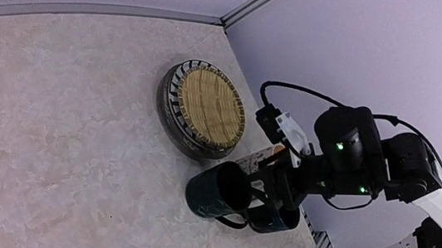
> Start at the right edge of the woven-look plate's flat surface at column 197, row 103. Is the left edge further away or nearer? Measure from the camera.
Nearer.
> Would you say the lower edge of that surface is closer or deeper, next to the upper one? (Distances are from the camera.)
Closer.
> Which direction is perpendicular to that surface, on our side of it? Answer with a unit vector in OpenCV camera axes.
x=0.67, y=-0.34, z=-0.66
